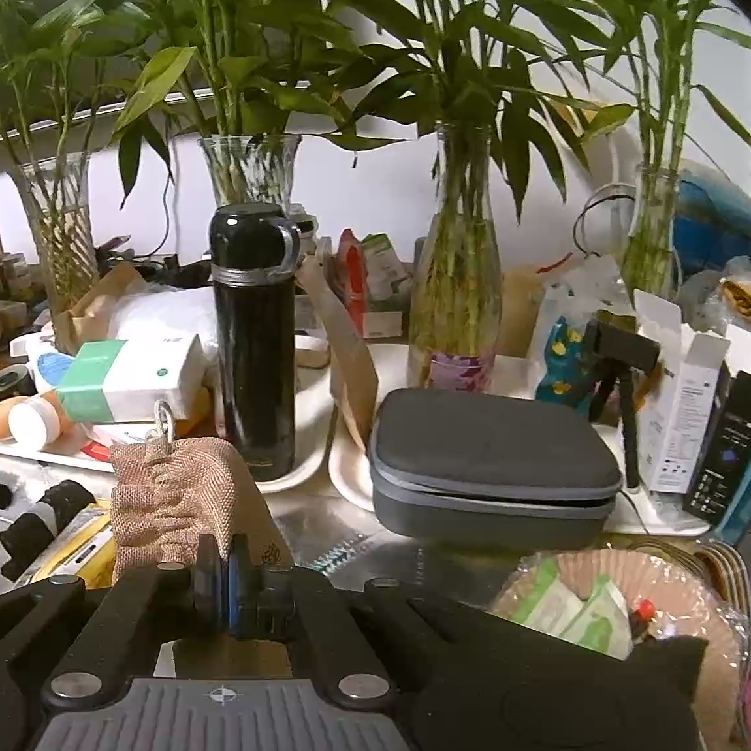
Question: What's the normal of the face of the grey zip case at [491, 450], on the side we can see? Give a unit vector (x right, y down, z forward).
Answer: (0.02, -0.91, -0.41)

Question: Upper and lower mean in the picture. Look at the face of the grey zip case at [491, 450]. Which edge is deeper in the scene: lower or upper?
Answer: upper

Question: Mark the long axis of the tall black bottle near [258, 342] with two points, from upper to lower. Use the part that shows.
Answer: [252, 203] and [262, 481]

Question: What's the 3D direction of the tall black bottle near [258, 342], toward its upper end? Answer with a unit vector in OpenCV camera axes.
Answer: (0.10, -0.86, -0.51)

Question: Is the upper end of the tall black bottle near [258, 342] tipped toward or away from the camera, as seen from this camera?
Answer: toward

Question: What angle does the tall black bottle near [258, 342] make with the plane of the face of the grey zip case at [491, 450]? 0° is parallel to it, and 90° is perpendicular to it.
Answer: 82 deg

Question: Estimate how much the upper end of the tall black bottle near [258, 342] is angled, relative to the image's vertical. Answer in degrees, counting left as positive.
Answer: 2

